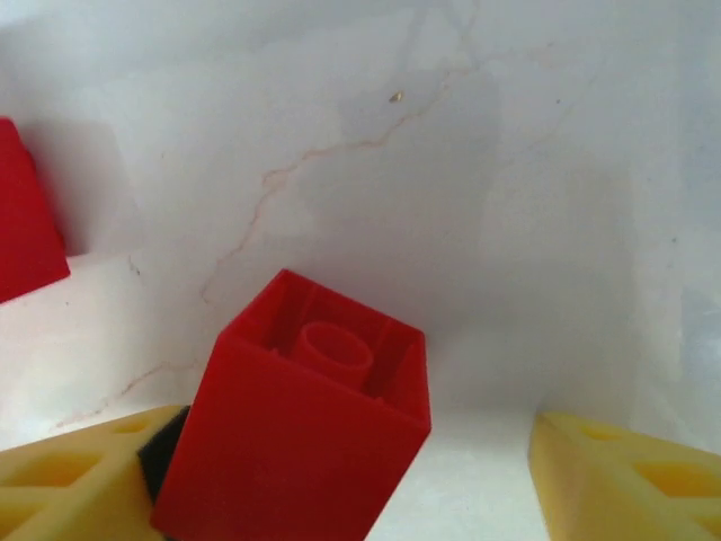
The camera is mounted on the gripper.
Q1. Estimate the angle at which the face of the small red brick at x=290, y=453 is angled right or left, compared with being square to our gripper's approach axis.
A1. 4 deg left

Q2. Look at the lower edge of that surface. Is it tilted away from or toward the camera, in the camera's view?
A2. away from the camera

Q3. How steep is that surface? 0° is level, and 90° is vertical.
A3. 4 deg

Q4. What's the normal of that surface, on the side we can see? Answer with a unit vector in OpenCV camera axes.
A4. [-0.07, 0.23, -0.97]

